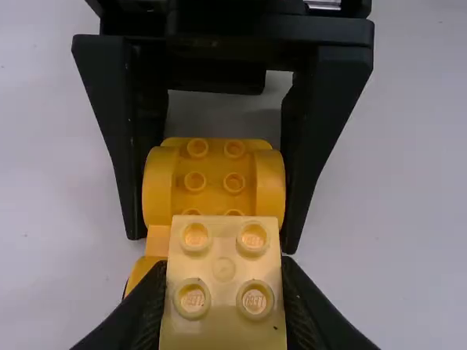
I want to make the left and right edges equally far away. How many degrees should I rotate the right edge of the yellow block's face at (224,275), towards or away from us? turn it towards us by 1°
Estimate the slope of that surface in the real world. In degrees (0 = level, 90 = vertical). 2°
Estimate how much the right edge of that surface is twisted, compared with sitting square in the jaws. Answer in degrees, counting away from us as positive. 1
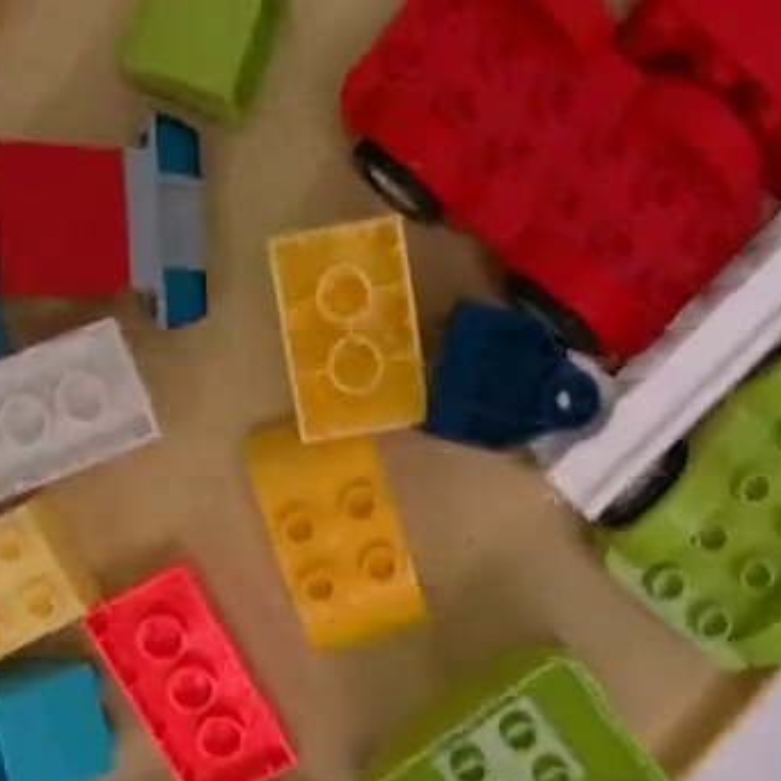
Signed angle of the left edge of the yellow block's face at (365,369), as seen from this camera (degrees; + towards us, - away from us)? -6
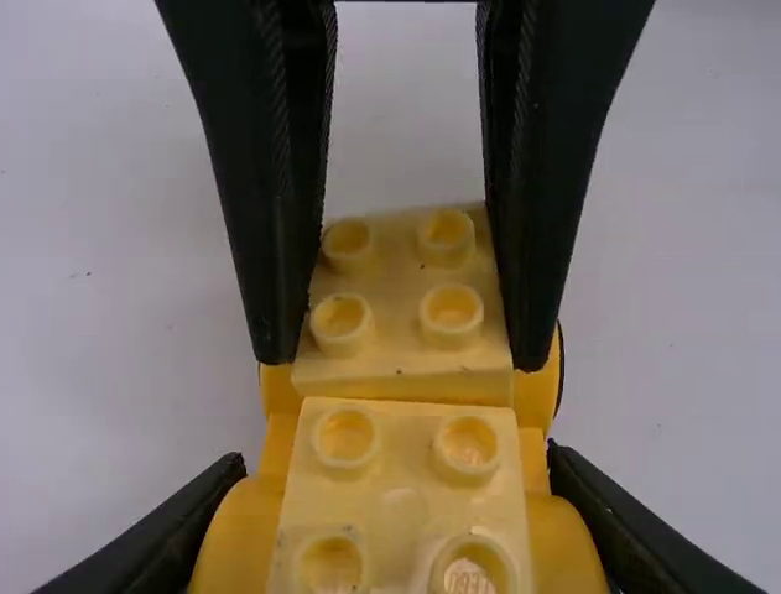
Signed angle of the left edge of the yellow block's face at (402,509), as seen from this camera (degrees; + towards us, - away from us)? 0
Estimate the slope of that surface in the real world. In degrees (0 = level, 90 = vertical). 2°
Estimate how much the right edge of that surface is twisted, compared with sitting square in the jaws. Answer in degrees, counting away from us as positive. 0
